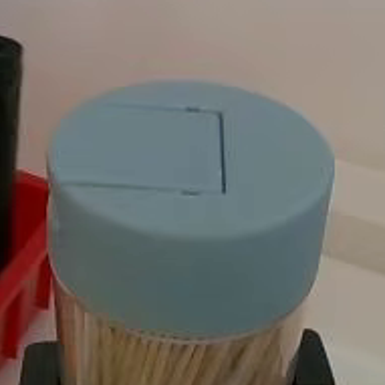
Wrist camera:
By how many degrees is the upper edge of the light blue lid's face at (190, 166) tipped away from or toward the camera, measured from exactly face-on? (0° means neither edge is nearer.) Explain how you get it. Normal (right, down, forward): x=0.07, y=-0.79, z=-0.62
Result: Away by 54°.
